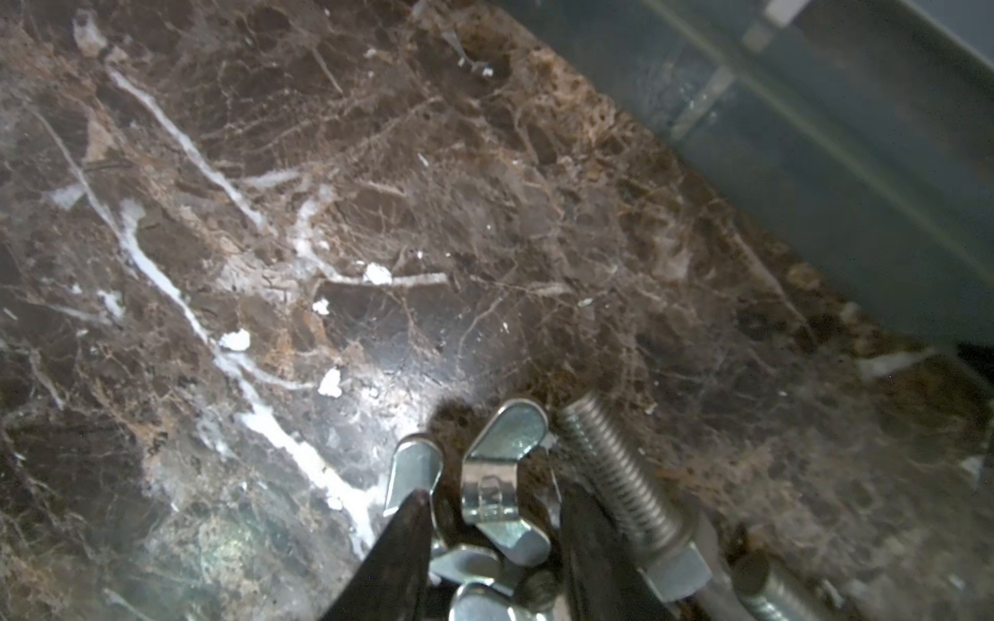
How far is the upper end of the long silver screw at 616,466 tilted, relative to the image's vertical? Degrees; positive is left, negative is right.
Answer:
31
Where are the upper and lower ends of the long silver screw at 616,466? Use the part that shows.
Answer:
576,398 and 665,548
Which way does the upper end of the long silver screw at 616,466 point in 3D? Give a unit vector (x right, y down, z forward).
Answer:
(-0.53, -0.84, 0.12)
